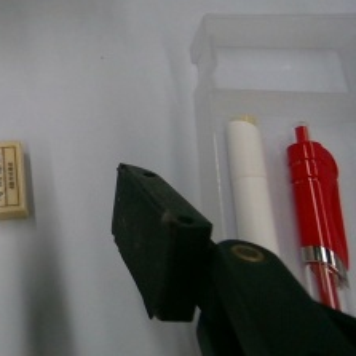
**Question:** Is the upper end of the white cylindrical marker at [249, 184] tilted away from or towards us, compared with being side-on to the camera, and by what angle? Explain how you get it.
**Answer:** Ends: upper [240, 116]; lower [258, 254]
Axis, lower to upper (right, down, forward): (-0.05, -0.95, 0.30)
Result: 16 degrees away

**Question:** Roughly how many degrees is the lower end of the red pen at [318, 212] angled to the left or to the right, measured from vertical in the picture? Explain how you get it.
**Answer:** Ends: lower [332, 308]; upper [306, 124]
Result: 8 degrees right

